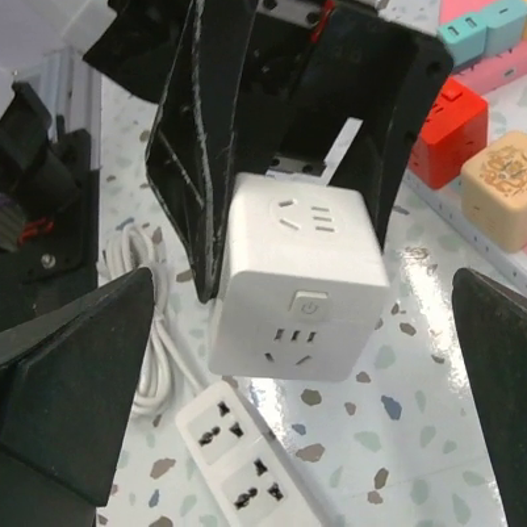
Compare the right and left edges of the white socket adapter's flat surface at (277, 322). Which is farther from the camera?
Right
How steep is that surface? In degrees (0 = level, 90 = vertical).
73°
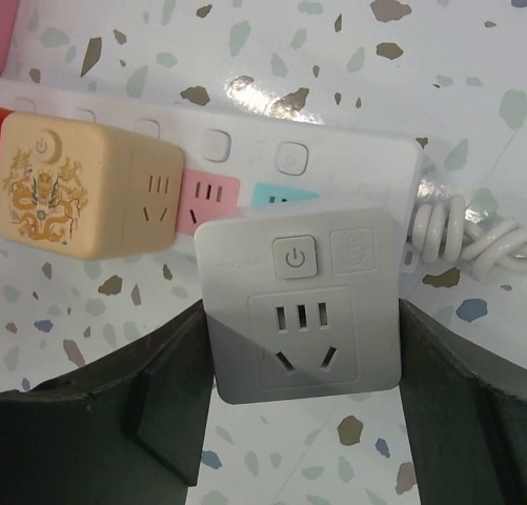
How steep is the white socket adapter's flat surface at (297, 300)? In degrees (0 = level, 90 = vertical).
16°
